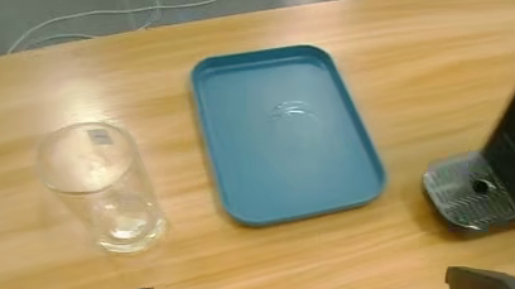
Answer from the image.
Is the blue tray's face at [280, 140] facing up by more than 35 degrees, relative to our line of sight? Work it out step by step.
Normal (right, down, forward): x=-0.04, y=-0.72, z=-0.69
Result: Yep.

